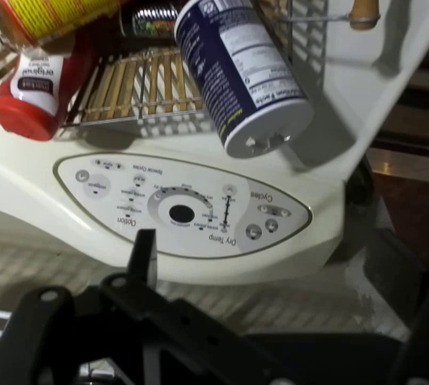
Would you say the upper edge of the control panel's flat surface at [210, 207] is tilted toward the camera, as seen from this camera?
Nope
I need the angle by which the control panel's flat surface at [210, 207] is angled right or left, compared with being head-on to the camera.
8 deg right
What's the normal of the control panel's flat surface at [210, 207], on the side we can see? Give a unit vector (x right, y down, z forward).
(0.15, -0.35, -0.93)
